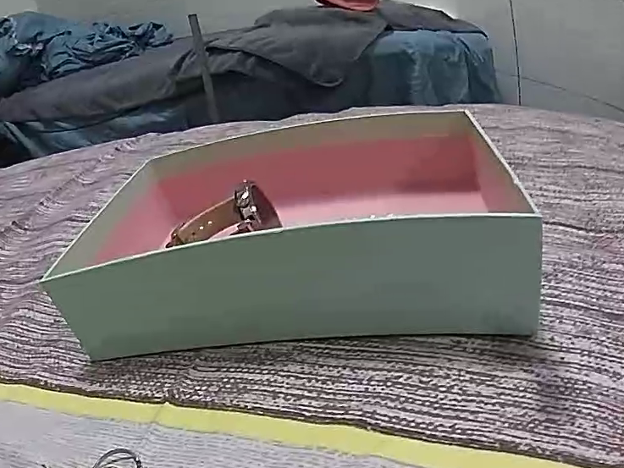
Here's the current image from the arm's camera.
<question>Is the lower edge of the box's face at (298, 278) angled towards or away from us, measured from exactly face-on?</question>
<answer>away</answer>
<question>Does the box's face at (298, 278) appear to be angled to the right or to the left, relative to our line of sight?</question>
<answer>left</answer>
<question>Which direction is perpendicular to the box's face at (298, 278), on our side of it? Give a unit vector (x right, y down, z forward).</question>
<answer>[-0.10, 0.46, -0.88]</answer>
